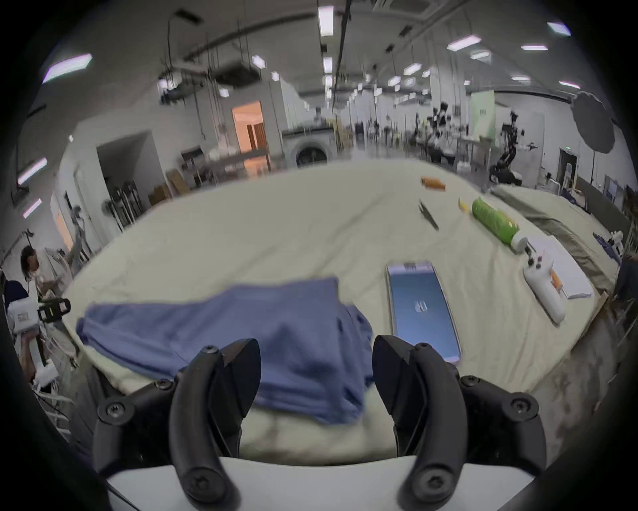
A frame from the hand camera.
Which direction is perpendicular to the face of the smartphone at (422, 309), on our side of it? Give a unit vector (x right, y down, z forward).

(-0.14, -0.78, -0.61)

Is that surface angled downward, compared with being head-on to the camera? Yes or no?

No

